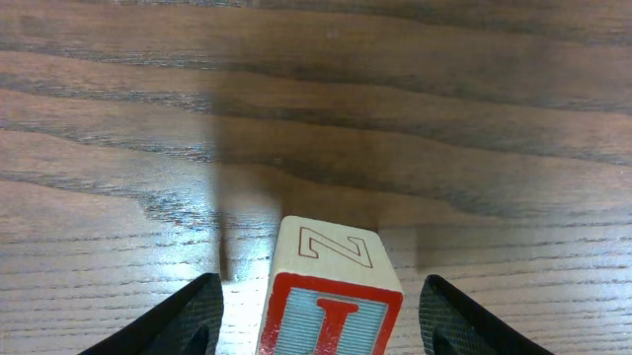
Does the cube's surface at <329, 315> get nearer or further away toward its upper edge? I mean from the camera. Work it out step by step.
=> Normal (right, down, forward): (0.05, 0.22, -0.97)
Result: nearer
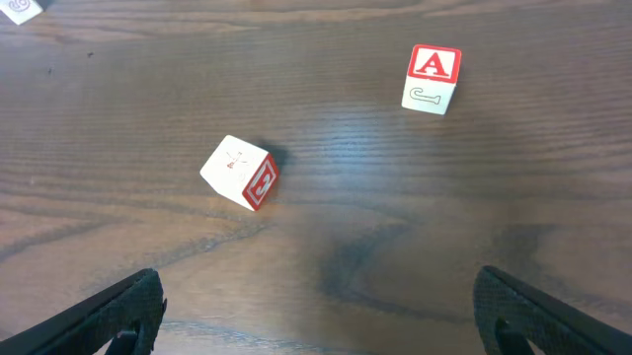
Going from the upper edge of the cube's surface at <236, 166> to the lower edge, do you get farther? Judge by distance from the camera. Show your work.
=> Normal (right, down, forward): (-0.13, -0.43, -0.89)
Result: no
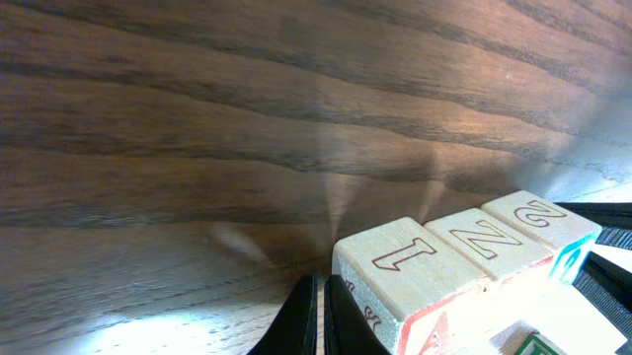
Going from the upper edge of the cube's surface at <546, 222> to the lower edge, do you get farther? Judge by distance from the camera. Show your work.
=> Normal (right, down, forward): (0.10, -0.89, -0.45)
Result: no
